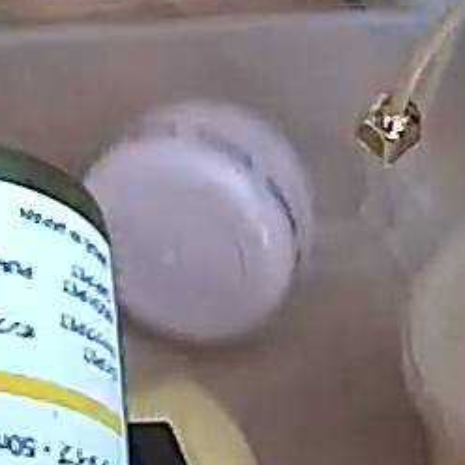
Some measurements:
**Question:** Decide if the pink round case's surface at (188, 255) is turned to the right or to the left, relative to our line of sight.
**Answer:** left

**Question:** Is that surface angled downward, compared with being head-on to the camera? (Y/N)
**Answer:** Y

